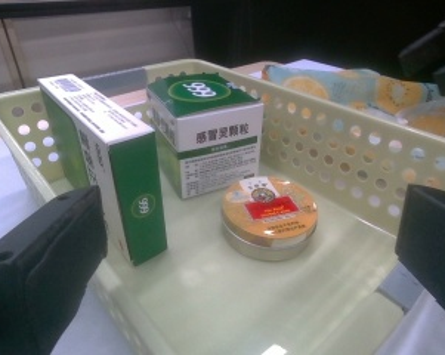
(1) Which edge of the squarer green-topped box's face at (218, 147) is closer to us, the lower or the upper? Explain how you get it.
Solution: Normal (right, down, forward): x=0.44, y=0.49, z=-0.76
Result: upper
